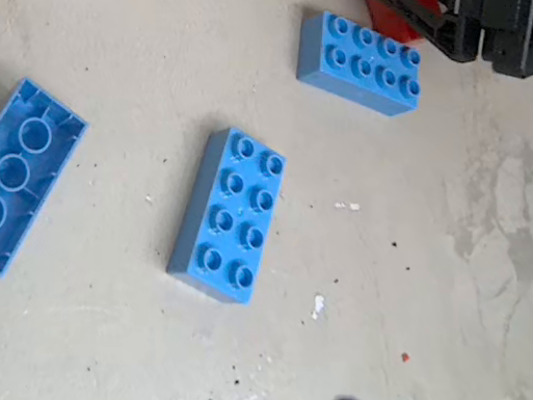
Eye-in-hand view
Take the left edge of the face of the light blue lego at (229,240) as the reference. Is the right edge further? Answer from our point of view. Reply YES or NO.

YES

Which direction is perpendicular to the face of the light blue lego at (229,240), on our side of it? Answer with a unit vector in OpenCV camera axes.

(0.51, -0.13, -0.85)

